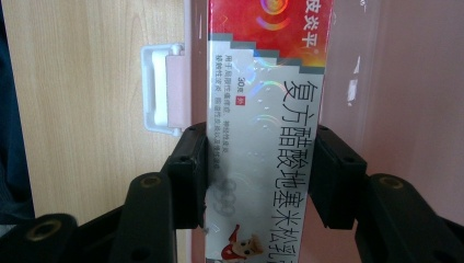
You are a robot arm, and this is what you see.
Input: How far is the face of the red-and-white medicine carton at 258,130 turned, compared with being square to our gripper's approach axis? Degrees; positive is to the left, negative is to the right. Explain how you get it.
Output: Normal (right, down, forward): [-0.09, 0.26, -0.96]
Fingers: [-0.01, -0.31, 0.95]
Result: 5
